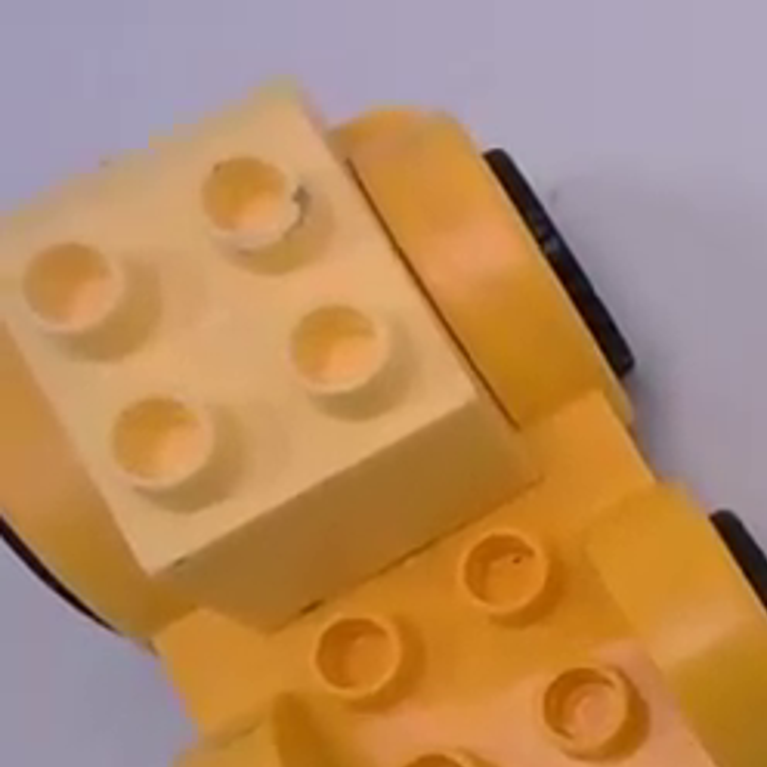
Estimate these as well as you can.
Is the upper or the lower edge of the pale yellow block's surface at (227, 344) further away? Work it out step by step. Normal (right, down, forward): x=-0.35, y=-0.37, z=-0.86
Result: the upper edge
